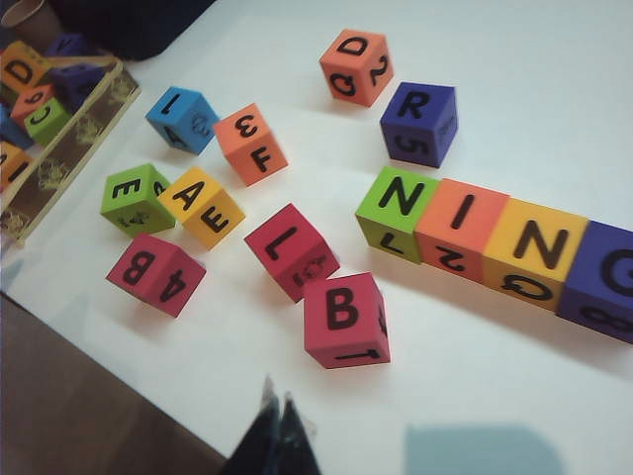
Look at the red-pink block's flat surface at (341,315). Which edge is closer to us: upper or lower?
the lower edge
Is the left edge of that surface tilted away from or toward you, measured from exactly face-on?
away from me
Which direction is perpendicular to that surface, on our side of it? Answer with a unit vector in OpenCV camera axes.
x=-0.30, y=-0.51, z=-0.80
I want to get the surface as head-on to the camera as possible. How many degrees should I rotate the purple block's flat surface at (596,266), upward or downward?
turn it 28° downward
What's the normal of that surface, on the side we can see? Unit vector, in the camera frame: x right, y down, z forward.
x=-0.32, y=-0.51, z=-0.80
